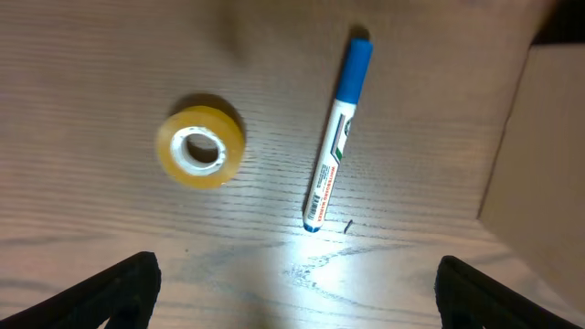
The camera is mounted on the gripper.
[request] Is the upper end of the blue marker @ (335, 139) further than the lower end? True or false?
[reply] False.
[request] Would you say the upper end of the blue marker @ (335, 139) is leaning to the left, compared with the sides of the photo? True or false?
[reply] False.
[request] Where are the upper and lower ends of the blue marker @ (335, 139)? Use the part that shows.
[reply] (364, 39) and (309, 231)
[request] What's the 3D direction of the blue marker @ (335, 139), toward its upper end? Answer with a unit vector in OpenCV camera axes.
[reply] [0.23, -0.92, -0.33]
